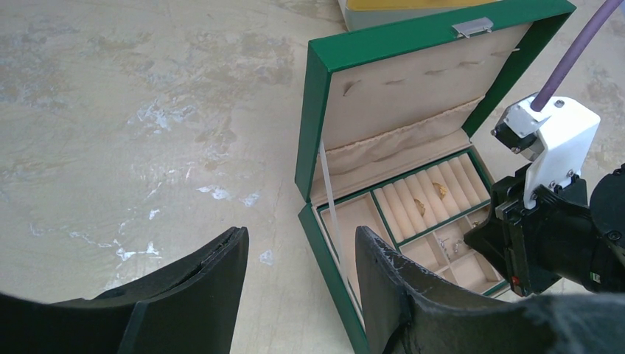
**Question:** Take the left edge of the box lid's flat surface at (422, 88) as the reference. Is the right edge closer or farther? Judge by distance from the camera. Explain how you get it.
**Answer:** Normal (right, down, forward): (0.43, 0.78, -0.45)
Result: Farther.

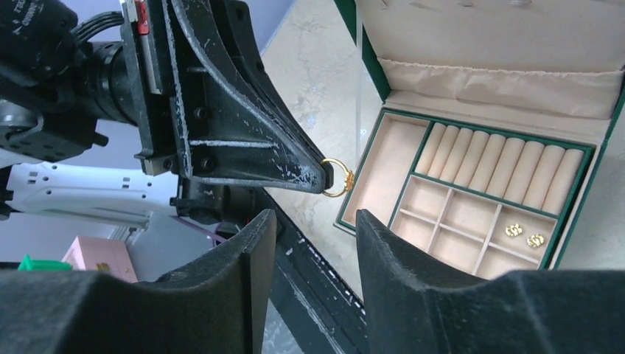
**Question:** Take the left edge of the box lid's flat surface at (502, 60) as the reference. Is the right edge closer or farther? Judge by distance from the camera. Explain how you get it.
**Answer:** Normal (right, down, forward): (-0.54, 0.80, -0.26)
Result: Closer.

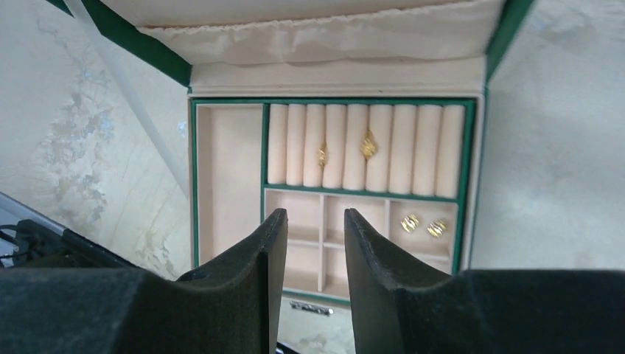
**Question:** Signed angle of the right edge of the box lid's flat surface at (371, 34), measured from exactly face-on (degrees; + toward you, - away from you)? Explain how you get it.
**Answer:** Normal (right, down, forward): (-0.09, 0.98, -0.15)
Result: 3

